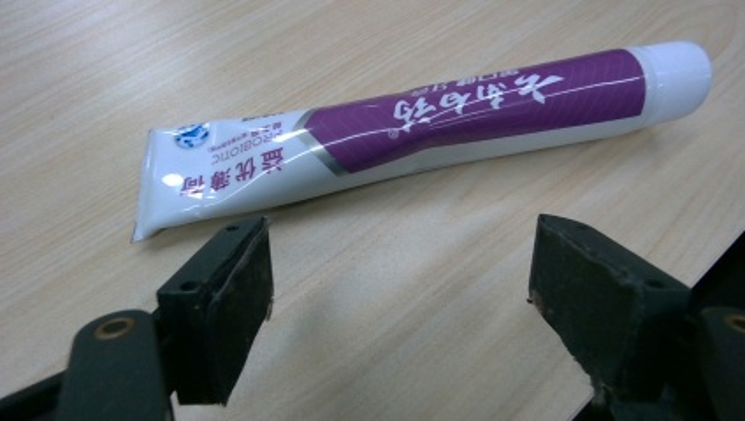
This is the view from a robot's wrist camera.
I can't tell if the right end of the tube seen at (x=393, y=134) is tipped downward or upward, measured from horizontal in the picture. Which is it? upward
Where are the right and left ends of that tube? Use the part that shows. (x=710, y=66) and (x=117, y=194)
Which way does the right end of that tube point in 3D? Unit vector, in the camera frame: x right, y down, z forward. x=0.98, y=-0.20, z=-0.08
